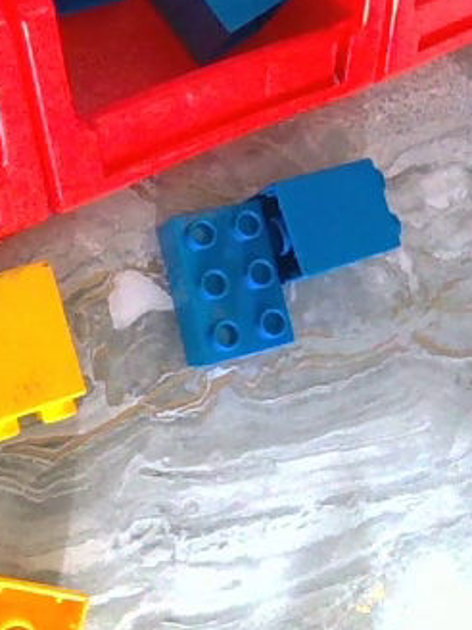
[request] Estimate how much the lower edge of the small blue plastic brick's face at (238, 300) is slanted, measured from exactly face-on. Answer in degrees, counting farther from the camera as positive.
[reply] -5
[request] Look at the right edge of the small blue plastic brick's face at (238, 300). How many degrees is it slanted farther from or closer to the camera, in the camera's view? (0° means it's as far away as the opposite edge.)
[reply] 18° farther.
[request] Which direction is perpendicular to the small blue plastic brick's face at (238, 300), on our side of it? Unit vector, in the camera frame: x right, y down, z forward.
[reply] (0.31, -0.06, -0.95)
